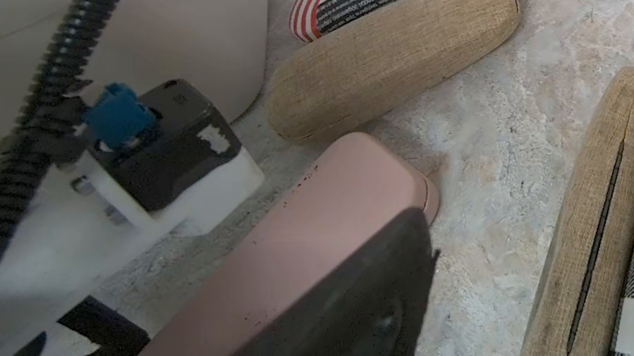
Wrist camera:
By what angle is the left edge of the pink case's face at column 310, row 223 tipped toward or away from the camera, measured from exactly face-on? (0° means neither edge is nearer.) 38 degrees away from the camera
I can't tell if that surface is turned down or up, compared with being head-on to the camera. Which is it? Up
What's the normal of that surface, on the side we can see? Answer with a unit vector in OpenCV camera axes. x=-0.58, y=-0.34, z=-0.74
